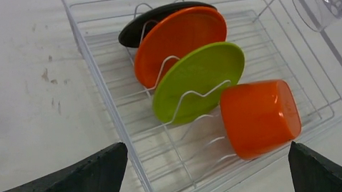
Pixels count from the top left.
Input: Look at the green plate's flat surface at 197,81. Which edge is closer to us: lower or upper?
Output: the upper edge
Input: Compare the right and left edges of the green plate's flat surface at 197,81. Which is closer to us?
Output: the left edge
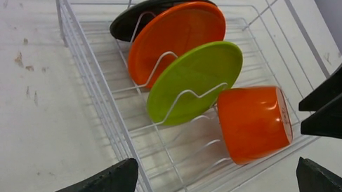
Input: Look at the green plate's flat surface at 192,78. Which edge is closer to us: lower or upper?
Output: the upper edge
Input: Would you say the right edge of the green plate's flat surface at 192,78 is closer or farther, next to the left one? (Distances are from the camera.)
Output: farther
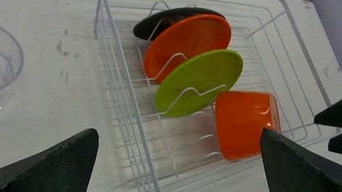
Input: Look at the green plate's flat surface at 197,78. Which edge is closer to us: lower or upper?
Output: the upper edge
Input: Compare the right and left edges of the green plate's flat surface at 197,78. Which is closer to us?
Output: the left edge
